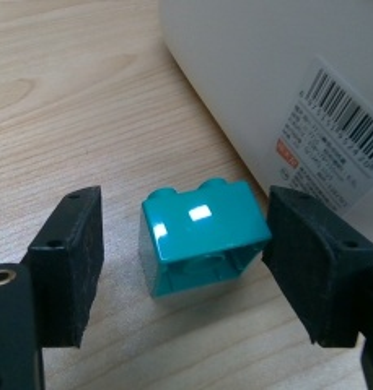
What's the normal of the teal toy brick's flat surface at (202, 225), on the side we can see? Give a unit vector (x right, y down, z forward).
x=0.12, y=-0.49, z=-0.86
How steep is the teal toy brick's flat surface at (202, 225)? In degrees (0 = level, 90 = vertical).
3°
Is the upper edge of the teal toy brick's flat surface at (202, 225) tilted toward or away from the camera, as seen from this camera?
away
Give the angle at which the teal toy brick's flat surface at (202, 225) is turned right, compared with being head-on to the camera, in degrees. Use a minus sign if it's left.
11
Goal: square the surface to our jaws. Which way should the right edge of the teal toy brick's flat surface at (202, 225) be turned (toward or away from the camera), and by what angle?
turn it 2° toward the camera
